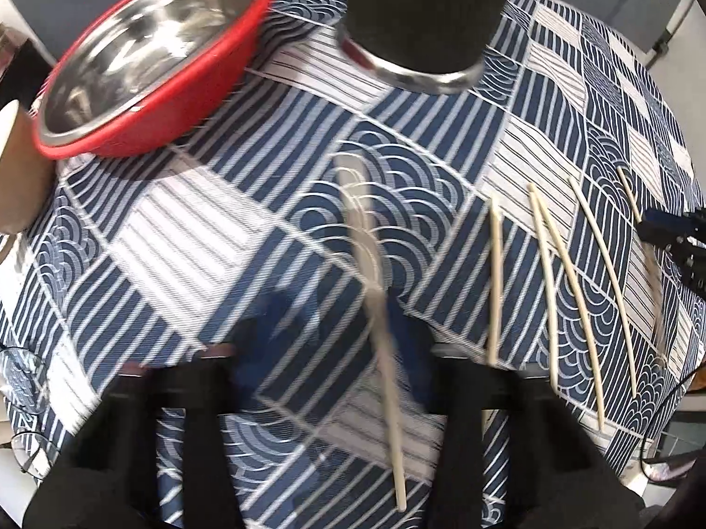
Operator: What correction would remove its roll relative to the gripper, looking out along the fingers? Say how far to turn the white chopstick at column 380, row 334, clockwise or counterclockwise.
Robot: turn it clockwise by 10 degrees
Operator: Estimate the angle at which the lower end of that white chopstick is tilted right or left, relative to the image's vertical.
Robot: right by 9 degrees
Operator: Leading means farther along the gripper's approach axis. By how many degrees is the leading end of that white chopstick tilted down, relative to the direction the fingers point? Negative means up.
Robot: -58
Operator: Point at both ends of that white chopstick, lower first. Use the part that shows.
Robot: column 402, row 511 and column 348, row 152
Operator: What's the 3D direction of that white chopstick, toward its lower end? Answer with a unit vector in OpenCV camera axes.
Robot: x=0.16, y=0.98, z=-0.15
